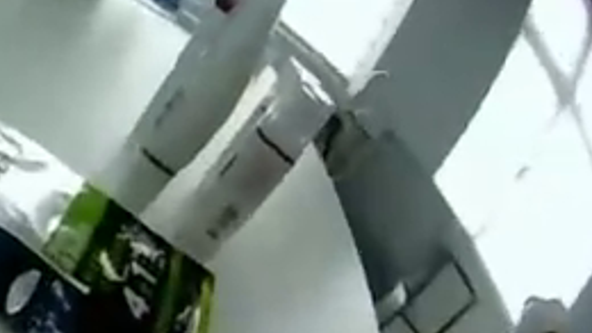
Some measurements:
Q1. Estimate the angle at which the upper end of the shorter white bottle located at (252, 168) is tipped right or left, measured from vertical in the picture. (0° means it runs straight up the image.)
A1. 39° right.

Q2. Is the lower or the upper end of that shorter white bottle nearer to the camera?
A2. The upper end.

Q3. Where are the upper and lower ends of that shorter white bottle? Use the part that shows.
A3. (315, 84) and (182, 247)

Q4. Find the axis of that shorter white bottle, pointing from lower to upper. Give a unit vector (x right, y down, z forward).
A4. [0.68, -0.73, -0.09]

